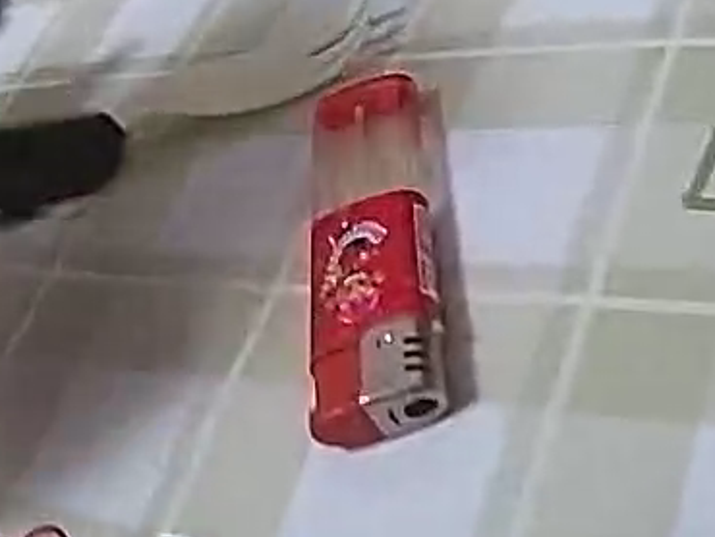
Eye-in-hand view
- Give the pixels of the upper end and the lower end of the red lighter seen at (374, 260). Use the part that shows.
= (368, 74) and (386, 446)
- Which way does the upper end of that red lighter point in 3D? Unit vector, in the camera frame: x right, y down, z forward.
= (-0.02, -0.70, 0.72)
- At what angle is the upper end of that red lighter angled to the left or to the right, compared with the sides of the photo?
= 3 deg left
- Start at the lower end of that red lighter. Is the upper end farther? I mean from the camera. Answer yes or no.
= yes
